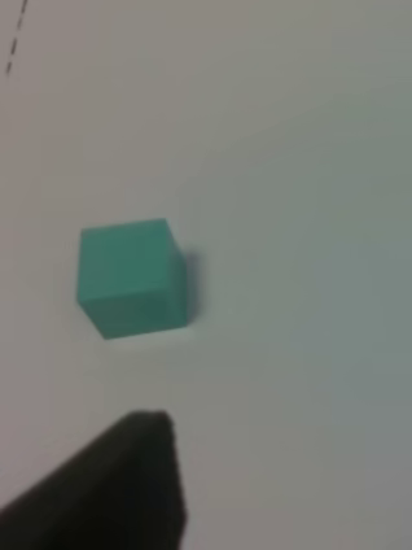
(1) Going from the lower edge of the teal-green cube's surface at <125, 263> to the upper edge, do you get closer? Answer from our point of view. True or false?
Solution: False
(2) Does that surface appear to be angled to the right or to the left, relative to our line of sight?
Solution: To the left
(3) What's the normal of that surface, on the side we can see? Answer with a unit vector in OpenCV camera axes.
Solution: [-0.16, -0.57, -0.80]
